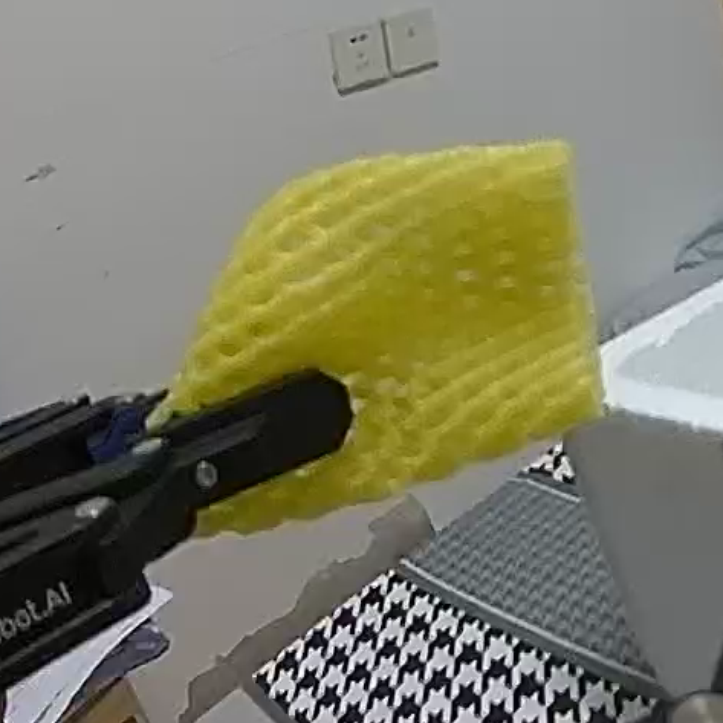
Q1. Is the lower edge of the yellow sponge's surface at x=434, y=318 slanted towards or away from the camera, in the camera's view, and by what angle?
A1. 7° away from the camera

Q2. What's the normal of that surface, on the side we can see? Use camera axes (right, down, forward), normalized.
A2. x=0.00, y=0.17, z=-0.99

